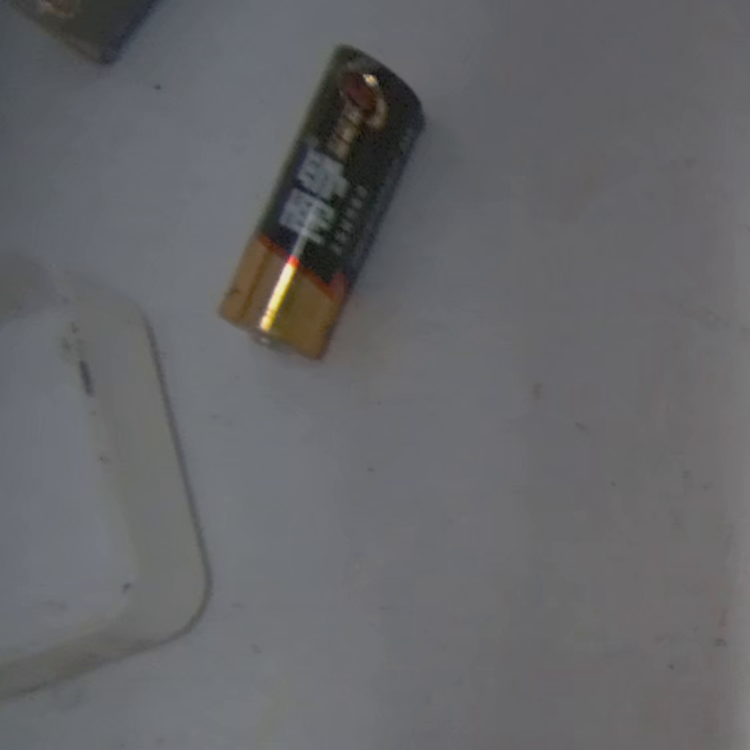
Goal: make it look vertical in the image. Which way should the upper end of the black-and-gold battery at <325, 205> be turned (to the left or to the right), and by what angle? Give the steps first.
Ends: upper <388, 67>; lower <263, 341>
Result: Turn it 25° to the left
